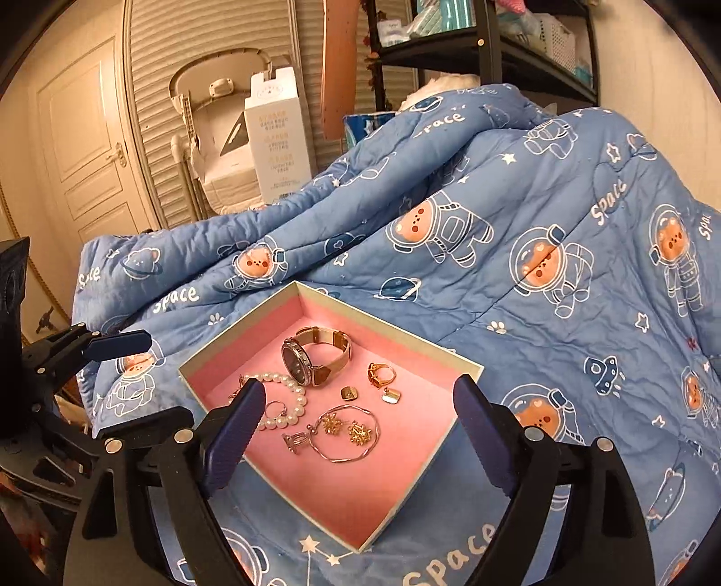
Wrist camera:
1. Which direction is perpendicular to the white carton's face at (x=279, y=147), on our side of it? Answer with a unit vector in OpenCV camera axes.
[0.14, 0.60, -0.79]
